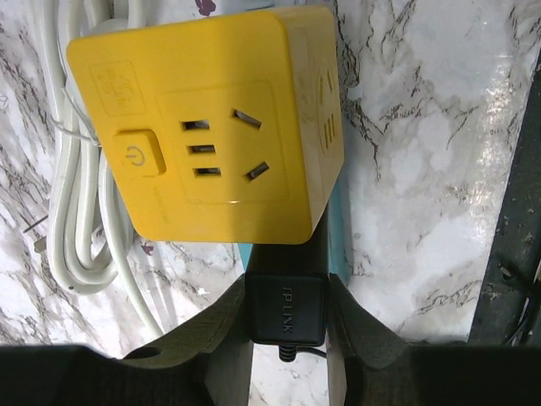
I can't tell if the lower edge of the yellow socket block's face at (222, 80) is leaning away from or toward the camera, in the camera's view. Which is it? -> Away
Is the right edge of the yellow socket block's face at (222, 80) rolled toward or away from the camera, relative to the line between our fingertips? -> Toward
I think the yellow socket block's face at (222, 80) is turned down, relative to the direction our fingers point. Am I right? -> No
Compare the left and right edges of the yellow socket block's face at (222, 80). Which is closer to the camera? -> Right
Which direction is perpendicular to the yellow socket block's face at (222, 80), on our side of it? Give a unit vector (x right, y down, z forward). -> (-0.29, 0.45, -0.84)
